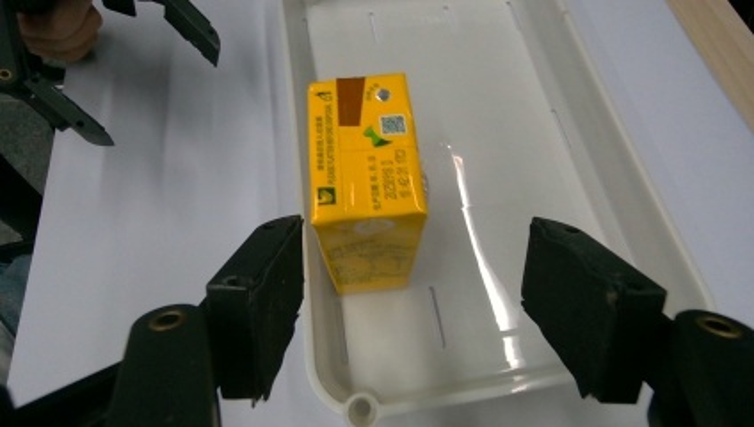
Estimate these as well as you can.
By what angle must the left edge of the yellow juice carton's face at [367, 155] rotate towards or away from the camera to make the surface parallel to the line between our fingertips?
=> Turn it 1 degree towards the camera.
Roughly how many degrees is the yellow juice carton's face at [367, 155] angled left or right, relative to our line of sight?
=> 2 degrees left.
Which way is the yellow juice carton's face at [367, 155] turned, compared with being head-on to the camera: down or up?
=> Up.
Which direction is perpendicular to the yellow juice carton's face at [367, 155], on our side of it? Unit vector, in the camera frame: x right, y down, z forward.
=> x=0.00, y=-0.42, z=-0.91
